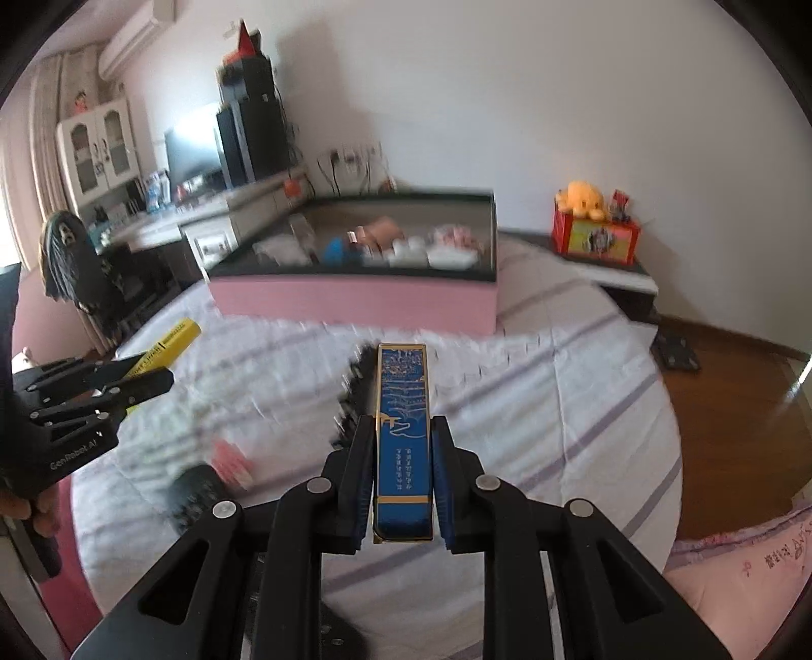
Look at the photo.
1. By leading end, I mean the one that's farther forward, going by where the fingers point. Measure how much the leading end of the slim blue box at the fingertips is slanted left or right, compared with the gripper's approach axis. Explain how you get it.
Ends: upper column 401, row 344; lower column 405, row 541
Axis, lower to upper (right, down, forward): x=-0.03, y=-0.73, z=0.68
Fingers: x=-0.02, y=-0.20, z=0.98
Result: 1° left
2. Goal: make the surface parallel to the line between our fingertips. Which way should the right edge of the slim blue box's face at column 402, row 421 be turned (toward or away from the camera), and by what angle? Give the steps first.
Normal (right, down, forward): x=0.05, y=-0.70, z=-0.72
Line between the fingertips: x=1.00, y=0.00, z=0.02
Result: turn it 2° toward the camera
